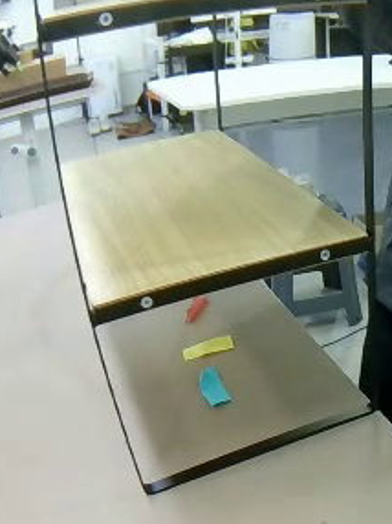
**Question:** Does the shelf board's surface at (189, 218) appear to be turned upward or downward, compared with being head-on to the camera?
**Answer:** upward

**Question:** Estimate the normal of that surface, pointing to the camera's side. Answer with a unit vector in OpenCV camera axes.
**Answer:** [-0.15, -0.90, -0.41]

